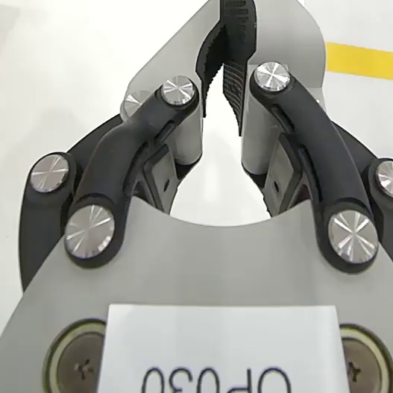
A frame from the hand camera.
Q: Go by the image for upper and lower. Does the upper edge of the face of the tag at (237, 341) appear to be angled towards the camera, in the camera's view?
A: no
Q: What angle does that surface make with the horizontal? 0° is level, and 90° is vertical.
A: 24°
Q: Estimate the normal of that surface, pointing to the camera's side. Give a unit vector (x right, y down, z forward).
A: (-0.06, -0.47, -0.88)
